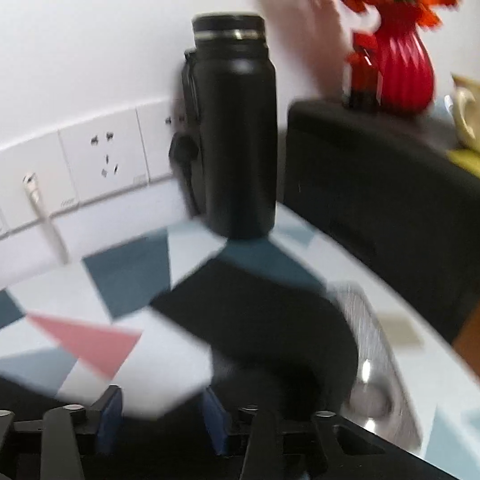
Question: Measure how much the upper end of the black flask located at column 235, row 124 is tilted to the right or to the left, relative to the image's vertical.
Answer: to the left by 3 degrees

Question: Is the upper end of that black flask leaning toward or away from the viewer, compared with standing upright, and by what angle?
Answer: 0 degrees

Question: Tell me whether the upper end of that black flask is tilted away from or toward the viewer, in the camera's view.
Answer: toward the viewer

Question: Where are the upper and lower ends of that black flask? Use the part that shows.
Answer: column 224, row 13 and column 238, row 238

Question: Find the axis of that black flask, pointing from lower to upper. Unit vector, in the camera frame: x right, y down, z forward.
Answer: [0.01, -0.84, -0.55]

